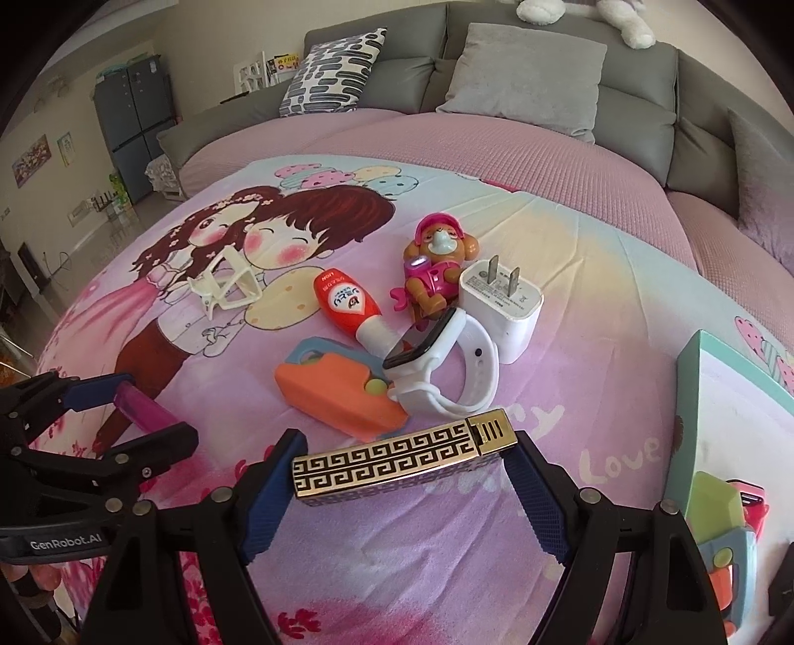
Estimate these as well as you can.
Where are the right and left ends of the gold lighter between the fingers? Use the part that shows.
(512, 426) and (293, 485)
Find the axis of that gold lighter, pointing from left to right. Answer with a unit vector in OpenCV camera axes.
(0.96, -0.20, 0.18)
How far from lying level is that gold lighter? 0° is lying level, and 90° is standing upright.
5°
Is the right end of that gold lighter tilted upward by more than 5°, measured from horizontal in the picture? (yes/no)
Yes
